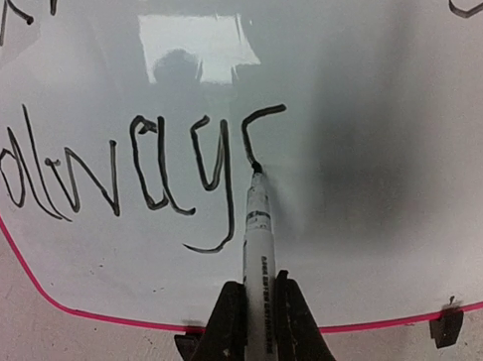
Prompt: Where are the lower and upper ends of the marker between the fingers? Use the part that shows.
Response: [261, 360] and [256, 162]

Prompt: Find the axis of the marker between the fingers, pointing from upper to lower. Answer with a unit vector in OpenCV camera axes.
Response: [-0.02, 0.60, -0.80]

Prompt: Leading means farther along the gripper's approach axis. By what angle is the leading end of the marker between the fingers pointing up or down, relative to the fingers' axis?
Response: 1 degree up

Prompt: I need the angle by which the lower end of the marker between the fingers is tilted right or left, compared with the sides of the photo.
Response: 1 degree right

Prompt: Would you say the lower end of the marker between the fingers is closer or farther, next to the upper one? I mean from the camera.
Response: Closer

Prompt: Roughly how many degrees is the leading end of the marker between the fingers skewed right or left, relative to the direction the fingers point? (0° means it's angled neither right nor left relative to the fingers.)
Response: 1 degree left

